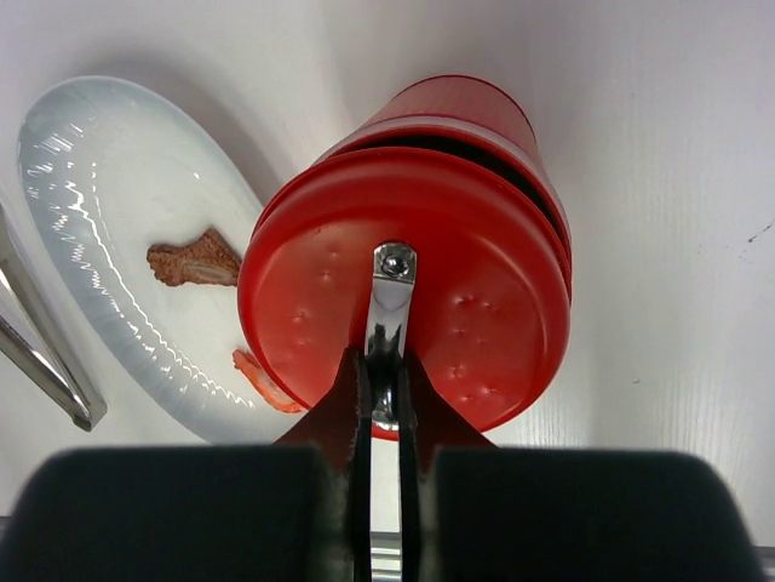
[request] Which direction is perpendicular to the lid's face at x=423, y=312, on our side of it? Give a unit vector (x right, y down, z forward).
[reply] [-0.15, 0.55, -0.82]
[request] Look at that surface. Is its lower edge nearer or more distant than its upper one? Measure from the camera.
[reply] more distant
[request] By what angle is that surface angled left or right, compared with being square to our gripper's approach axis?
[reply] 9 deg left
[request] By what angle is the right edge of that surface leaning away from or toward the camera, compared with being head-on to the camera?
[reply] 7 deg toward
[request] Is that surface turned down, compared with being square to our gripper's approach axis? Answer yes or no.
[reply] no
